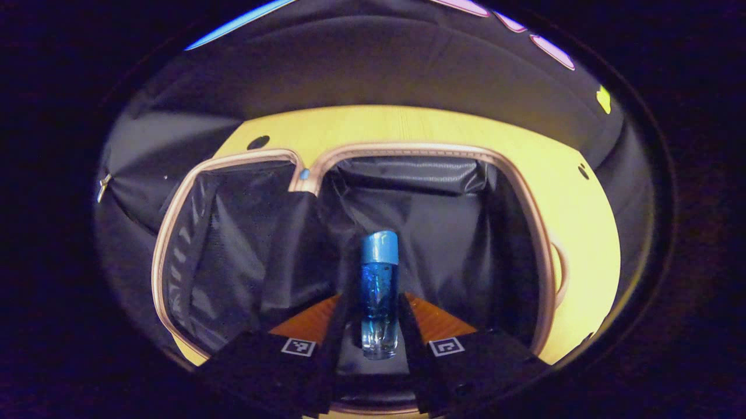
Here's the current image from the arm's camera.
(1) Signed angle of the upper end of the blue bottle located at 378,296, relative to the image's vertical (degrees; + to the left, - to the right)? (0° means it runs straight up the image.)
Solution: 1
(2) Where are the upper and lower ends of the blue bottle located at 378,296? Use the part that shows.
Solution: 378,230 and 379,359
